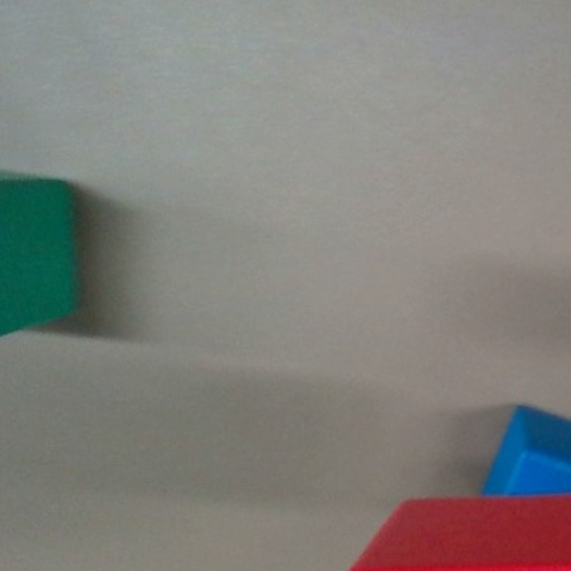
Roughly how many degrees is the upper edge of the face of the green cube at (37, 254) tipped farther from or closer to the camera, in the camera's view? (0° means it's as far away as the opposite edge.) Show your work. Normal (right, down, forward): x=0.94, y=0.08, z=-0.32
Result: Closer by 6 degrees
